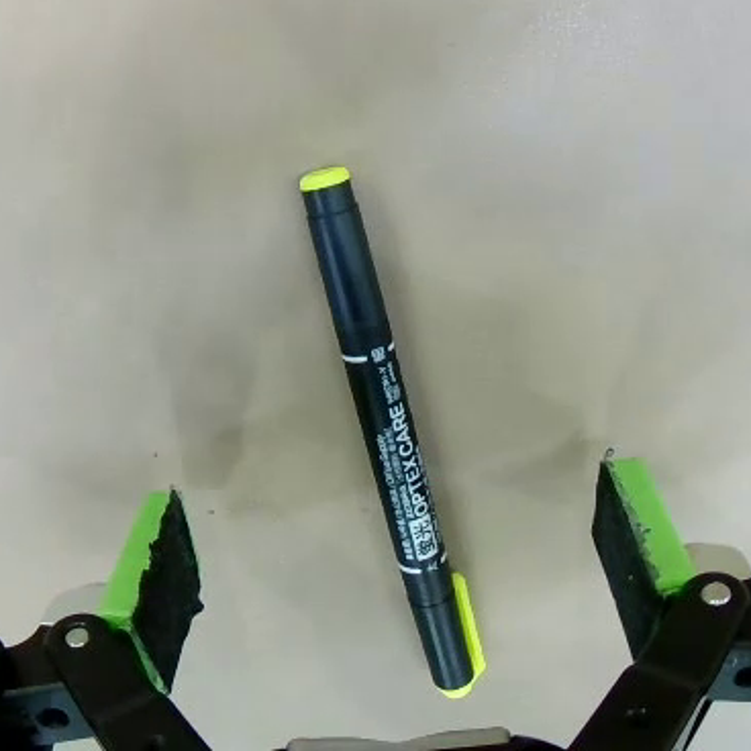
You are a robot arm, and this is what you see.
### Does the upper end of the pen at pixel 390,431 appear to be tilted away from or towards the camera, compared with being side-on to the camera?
Towards

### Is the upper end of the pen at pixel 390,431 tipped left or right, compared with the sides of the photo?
Left

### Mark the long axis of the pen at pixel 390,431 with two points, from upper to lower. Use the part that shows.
320,169 and 460,695

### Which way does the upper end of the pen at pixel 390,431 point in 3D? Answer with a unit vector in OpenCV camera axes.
x=-0.24, y=-0.89, z=-0.40

